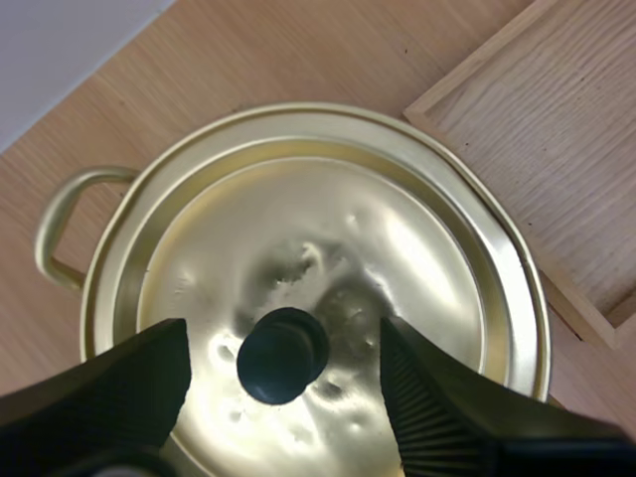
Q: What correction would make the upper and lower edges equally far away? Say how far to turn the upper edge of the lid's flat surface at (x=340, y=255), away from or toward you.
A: turn it away from me by 3 deg
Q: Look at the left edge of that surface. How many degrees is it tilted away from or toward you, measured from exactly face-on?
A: away by 4 deg
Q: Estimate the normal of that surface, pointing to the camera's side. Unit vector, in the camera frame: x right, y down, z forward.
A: [-0.13, 0.01, -0.99]
